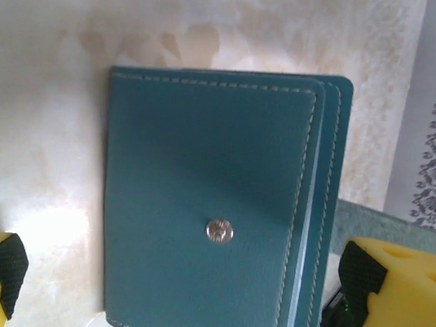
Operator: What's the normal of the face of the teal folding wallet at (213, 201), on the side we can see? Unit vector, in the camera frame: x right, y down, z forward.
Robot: x=-0.29, y=0.25, z=-0.92
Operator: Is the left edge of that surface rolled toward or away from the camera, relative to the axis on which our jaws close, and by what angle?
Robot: 23° away
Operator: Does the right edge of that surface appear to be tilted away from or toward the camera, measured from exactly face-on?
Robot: Toward
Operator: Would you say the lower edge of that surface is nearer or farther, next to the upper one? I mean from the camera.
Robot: Farther
